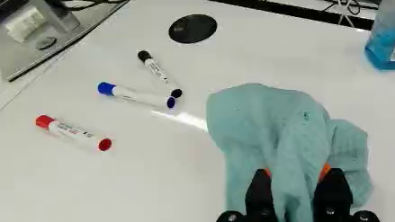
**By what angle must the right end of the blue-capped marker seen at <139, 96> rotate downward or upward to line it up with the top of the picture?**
turn it 13° up

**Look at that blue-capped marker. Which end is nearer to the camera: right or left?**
right

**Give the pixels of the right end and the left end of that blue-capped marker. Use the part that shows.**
<175, 104> and <97, 87>

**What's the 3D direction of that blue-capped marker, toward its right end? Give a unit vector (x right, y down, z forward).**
[0.83, 0.19, -0.52]

